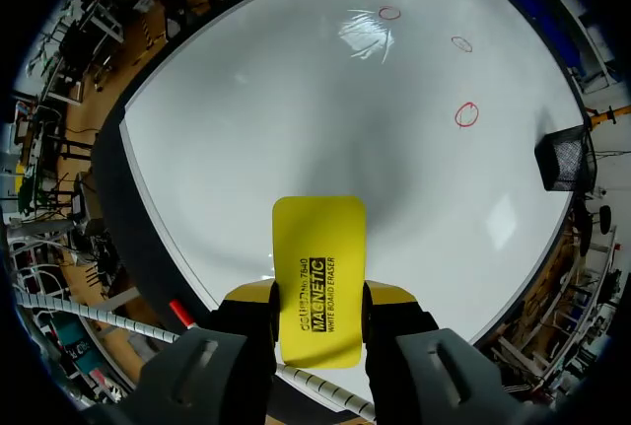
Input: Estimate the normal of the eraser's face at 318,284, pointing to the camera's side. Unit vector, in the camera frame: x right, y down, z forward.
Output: (-0.06, -0.02, -1.00)
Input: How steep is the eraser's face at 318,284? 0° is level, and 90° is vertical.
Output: 7 degrees
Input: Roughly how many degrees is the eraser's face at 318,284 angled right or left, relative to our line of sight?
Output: left by 3 degrees
